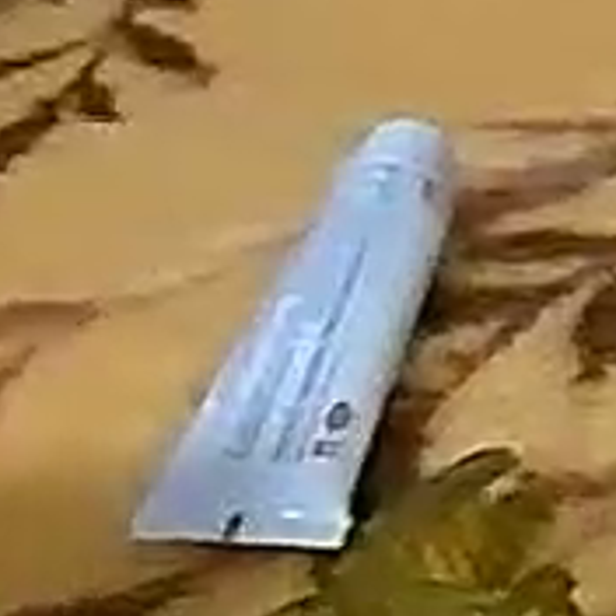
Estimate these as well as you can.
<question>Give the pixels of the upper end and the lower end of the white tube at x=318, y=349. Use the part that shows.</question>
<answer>x=432, y=126 and x=212, y=575</answer>
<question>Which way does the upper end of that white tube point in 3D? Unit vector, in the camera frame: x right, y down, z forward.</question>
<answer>x=0.33, y=-0.64, z=0.69</answer>
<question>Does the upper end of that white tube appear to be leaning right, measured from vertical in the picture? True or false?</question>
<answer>true</answer>
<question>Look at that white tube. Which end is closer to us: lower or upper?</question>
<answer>the lower end</answer>
